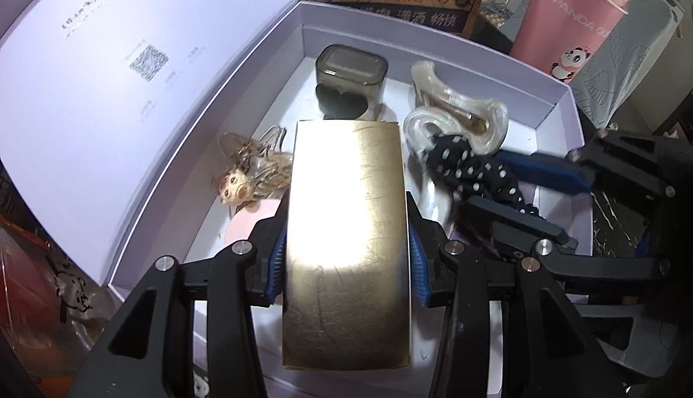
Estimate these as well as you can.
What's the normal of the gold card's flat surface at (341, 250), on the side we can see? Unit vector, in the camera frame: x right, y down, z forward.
x=0.04, y=-0.25, z=-0.97
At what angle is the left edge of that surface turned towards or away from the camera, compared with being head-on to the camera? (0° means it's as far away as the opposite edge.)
1 degree towards
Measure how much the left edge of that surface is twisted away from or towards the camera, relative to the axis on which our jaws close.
1 degree towards
